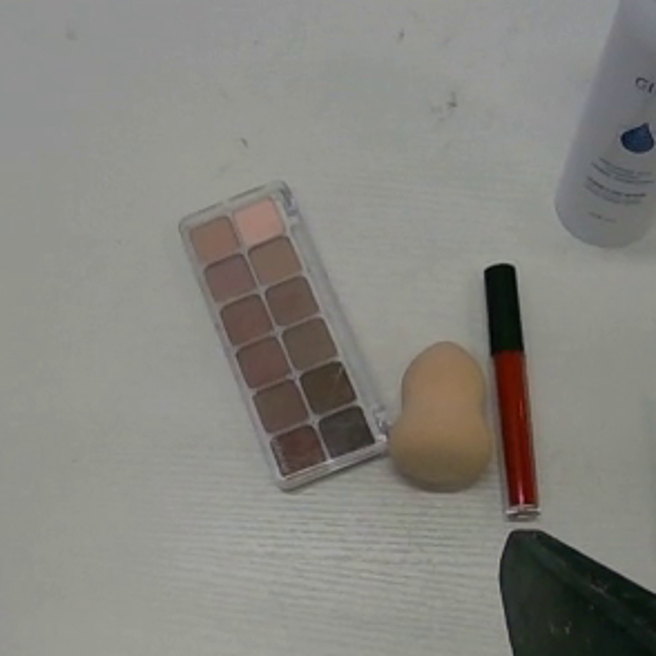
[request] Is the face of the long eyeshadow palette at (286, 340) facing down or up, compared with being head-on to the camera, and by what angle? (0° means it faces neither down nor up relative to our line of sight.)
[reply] up by 22 degrees
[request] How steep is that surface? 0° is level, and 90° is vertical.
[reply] 1 degree
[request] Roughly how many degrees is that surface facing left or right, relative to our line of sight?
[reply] left by 8 degrees
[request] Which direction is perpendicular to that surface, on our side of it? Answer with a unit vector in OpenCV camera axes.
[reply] [-0.09, -0.38, -0.92]
